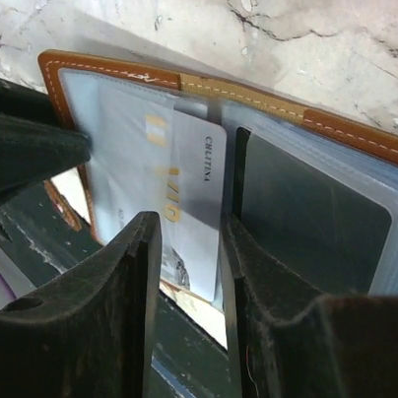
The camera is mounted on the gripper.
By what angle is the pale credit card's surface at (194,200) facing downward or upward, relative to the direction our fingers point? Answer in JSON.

{"direction": "up", "degrees": 20}

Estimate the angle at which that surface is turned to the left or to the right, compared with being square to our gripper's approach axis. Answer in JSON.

{"direction": "left", "degrees": 38}

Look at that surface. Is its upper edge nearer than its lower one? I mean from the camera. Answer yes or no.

Yes.

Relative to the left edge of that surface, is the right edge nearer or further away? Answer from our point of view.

Nearer.

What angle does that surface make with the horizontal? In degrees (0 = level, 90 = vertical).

4 degrees.

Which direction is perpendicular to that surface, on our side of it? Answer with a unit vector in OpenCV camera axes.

(-0.60, 0.46, -0.65)

